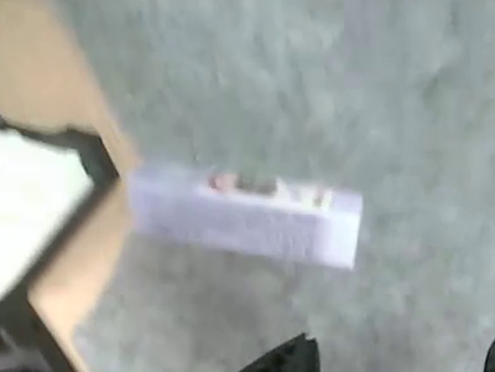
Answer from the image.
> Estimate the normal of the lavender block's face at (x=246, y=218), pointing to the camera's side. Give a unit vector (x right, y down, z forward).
(-0.26, 0.39, -0.89)
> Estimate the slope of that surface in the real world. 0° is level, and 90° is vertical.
1 deg
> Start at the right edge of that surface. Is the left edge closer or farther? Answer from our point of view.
Farther
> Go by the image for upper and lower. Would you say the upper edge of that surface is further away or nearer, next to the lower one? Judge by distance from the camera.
Nearer
